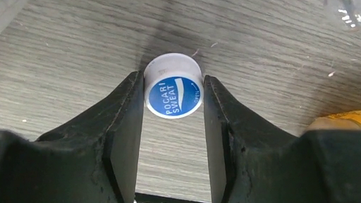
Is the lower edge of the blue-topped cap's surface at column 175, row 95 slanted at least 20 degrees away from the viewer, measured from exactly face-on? yep
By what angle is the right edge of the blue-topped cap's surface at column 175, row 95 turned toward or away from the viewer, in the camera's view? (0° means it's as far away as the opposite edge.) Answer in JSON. {"direction": "away", "degrees": 7}
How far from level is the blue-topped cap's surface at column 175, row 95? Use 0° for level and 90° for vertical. 6 degrees
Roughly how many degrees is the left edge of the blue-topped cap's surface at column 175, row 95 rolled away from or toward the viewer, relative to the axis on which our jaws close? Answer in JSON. {"direction": "toward", "degrees": 7}
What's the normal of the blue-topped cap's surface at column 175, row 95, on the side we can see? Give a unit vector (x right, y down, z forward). x=0.12, y=0.58, z=-0.81
